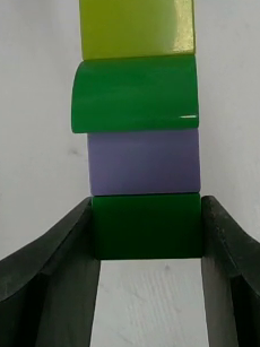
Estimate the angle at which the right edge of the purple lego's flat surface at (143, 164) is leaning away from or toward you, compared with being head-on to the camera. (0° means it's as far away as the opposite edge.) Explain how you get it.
Normal (right, down, forward): [-0.10, 0.17, -0.98]
Result: toward me by 4 degrees
